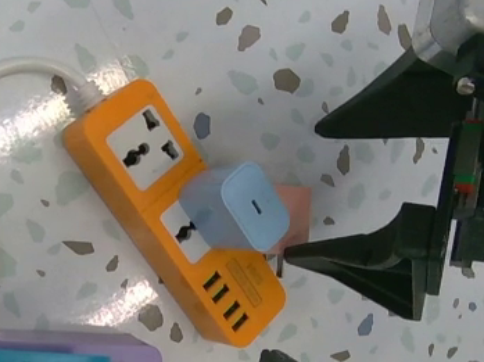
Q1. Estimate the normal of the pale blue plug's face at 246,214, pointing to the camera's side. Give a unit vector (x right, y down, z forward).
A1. x=0.55, y=-0.08, z=-0.83

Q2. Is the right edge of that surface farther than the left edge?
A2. Yes

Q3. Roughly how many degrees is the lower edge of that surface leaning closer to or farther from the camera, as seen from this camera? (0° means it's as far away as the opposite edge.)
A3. 2° closer to the camera

